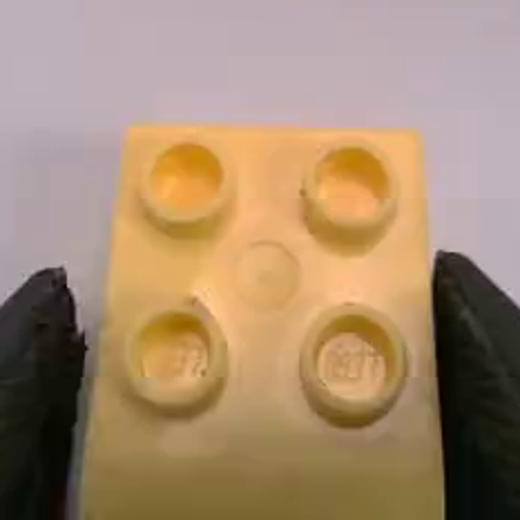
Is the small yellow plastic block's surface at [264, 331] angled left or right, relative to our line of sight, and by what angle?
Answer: Left by 2°
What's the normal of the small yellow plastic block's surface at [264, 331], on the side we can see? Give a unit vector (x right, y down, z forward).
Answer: [-0.03, -0.21, -0.98]
